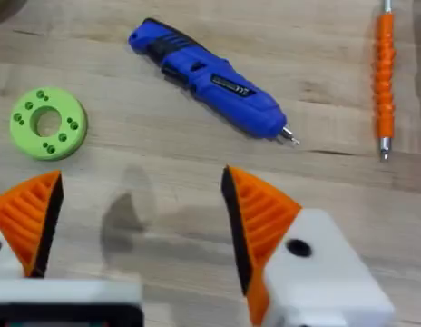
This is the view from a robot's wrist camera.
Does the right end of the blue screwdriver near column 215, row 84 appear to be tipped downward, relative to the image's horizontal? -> yes
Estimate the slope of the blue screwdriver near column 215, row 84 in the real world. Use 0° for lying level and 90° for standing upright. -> 3°
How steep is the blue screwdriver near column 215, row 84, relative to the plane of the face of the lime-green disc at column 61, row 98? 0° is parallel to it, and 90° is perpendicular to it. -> 3°
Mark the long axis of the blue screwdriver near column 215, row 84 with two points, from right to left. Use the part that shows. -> column 298, row 143 and column 136, row 26
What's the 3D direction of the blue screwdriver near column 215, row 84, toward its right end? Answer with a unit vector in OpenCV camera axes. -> (0.78, 0.63, -0.02)
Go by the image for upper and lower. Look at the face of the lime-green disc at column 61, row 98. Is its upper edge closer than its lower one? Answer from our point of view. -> no
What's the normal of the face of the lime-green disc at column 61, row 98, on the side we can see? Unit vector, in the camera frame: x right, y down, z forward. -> (0.18, -0.16, -0.97)
